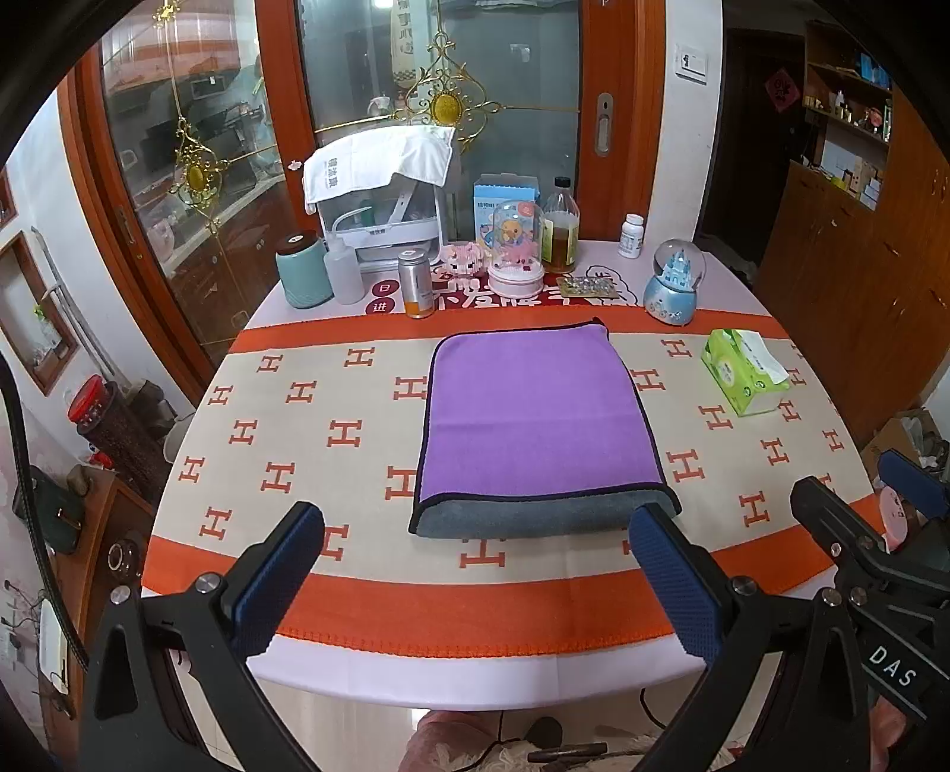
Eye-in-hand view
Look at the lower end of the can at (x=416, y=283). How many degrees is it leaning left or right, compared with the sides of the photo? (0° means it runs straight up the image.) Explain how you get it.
Ends: lower (x=422, y=318); upper (x=410, y=249)
Result: Right by 10 deg

